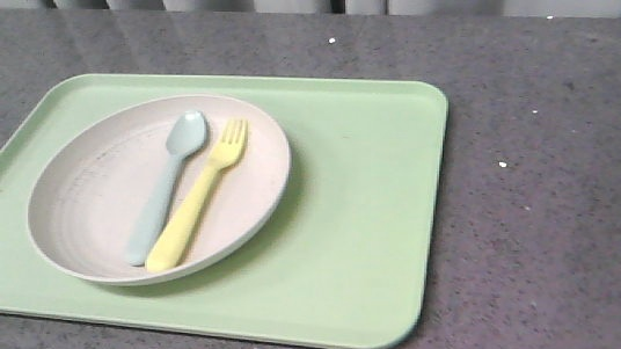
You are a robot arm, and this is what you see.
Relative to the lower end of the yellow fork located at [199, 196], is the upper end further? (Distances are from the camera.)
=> yes
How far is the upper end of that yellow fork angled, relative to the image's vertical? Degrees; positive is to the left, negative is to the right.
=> -30
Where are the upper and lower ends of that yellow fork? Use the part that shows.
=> [243, 119] and [153, 273]
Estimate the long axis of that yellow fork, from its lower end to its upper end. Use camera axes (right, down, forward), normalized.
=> (0.29, -0.67, 0.68)
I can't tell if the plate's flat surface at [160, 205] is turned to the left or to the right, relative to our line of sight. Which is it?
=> left
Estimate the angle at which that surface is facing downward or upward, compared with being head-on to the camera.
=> 47° up
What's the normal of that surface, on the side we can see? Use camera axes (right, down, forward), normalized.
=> (-0.15, -0.73, -0.66)
